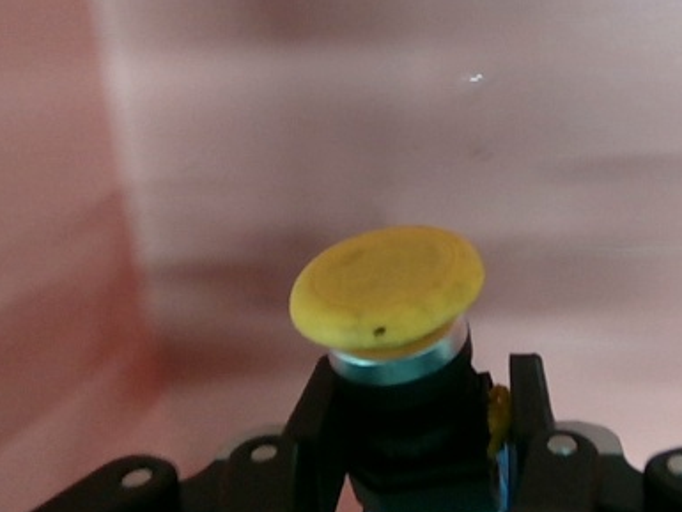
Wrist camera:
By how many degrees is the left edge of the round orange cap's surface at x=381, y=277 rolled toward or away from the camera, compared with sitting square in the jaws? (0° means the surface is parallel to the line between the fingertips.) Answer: away by 6 deg
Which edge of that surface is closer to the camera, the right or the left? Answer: right
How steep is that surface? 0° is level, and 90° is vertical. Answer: 86 deg
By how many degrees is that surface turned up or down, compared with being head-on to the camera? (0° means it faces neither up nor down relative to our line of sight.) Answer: up by 56 deg
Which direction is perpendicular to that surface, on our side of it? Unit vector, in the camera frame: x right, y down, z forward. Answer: x=-0.20, y=-0.83, z=-0.51
